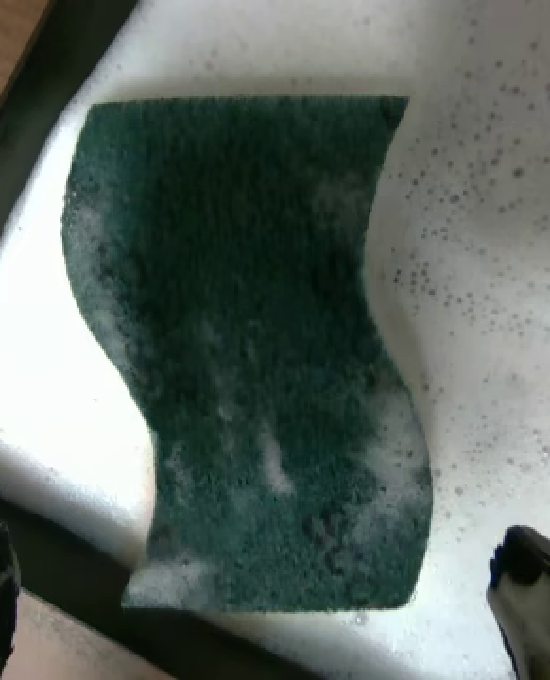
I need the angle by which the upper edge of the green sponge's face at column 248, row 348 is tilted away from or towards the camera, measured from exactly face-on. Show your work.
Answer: Normal (right, down, forward): (0.01, 0.19, -0.98)
Result: 12 degrees towards the camera
